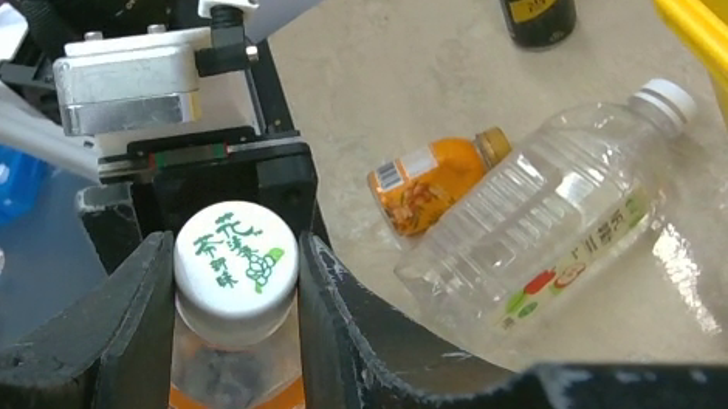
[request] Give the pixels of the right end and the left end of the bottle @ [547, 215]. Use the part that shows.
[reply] [689, 95] and [424, 319]
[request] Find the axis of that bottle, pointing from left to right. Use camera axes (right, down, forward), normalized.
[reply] [0.75, -0.67, -0.02]
